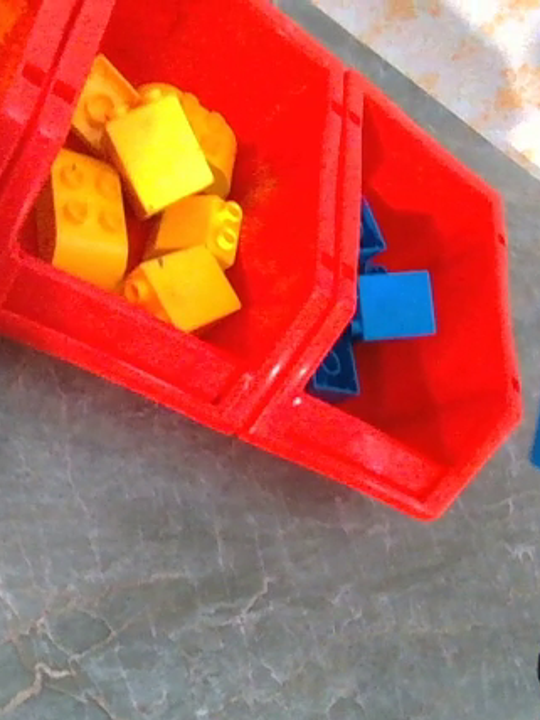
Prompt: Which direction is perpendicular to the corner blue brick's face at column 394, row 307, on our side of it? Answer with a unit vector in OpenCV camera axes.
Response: (0.33, -0.06, -0.94)

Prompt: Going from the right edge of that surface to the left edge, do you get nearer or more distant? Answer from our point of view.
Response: nearer

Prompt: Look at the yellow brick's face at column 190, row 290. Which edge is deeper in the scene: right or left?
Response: the right edge

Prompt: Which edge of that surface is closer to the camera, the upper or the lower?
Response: the lower edge

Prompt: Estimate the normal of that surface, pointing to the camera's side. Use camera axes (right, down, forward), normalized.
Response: (0.62, -0.36, -0.70)

